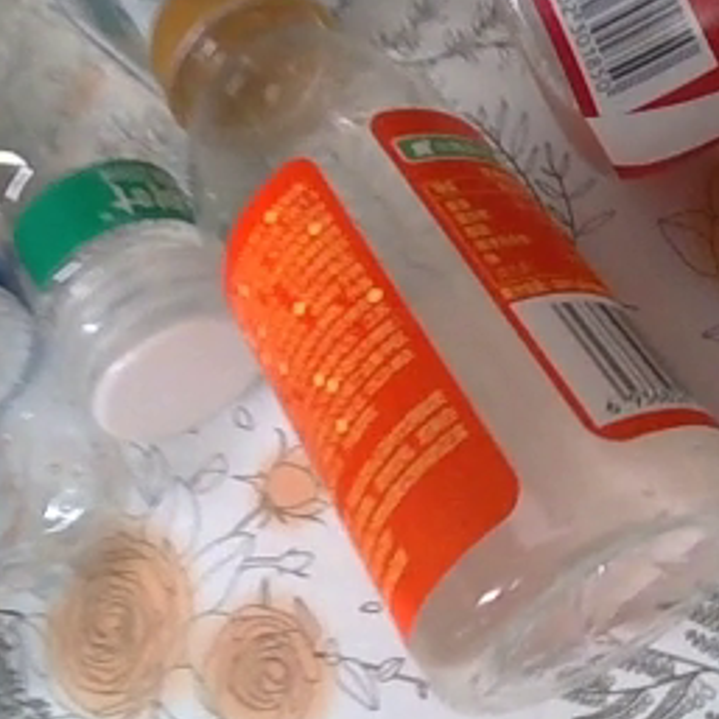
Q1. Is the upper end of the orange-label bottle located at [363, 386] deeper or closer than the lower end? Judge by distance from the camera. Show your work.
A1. Ends: upper [253, 182]; lower [476, 596]
Axis, lower to upper (right, down, forward): [-0.41, -0.74, 0.53]
Result: deeper

